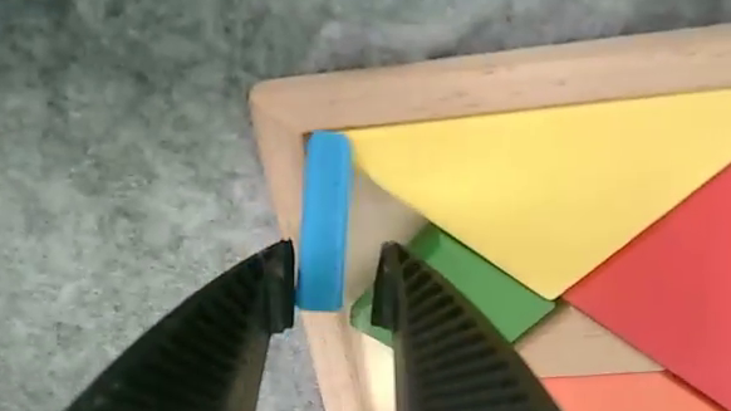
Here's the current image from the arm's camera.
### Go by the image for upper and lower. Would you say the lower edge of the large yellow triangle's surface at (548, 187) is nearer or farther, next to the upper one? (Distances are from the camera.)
farther

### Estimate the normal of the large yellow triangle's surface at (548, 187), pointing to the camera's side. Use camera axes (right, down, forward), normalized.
x=0.00, y=0.53, z=-0.85

